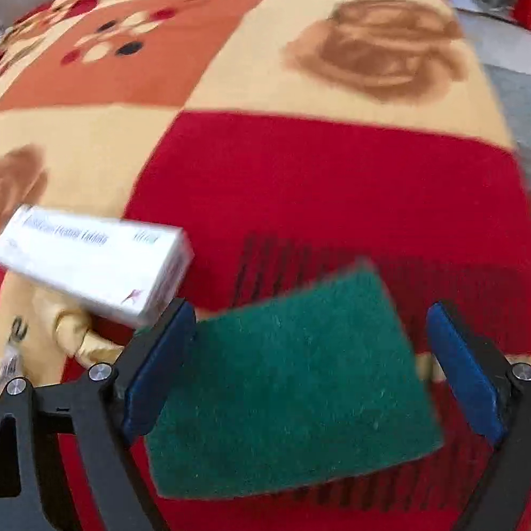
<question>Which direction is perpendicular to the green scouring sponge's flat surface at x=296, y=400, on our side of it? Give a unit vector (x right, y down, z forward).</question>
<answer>[-0.21, -0.40, -0.89]</answer>
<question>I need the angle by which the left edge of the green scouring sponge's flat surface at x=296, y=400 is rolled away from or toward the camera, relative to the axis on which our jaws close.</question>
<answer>Away from the camera by 6°.</answer>
